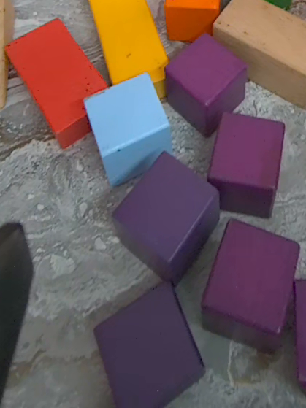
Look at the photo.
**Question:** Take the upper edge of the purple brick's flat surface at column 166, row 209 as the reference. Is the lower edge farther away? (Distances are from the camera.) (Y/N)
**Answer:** N

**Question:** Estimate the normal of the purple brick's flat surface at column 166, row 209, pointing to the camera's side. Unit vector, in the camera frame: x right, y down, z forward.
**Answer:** x=-0.10, y=-0.36, z=-0.93

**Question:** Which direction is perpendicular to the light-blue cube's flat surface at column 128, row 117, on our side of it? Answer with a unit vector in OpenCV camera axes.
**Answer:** x=-0.08, y=-0.37, z=-0.92

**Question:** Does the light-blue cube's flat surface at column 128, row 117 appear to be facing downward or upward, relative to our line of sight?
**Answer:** Up.

